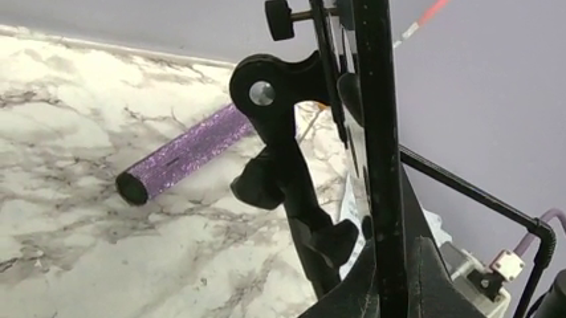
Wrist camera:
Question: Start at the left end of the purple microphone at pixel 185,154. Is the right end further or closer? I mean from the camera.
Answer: further

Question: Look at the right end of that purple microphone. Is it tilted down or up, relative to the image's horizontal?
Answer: up

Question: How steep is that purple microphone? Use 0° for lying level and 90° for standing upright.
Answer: 2°

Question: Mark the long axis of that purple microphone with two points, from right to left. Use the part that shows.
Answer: 245,116 and 121,196

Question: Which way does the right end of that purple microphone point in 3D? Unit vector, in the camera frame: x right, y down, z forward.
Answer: [0.47, -0.42, 0.78]

